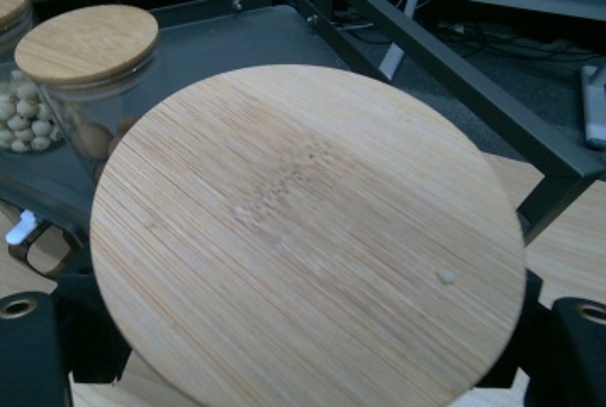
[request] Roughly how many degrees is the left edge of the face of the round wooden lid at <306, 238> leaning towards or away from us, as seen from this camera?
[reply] 8° towards
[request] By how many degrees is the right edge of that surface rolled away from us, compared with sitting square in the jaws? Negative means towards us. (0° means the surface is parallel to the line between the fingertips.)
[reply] -2
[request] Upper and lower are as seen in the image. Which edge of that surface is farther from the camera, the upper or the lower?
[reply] Upper
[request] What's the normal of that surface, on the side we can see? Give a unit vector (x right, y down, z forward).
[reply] [0.12, -0.48, -0.87]
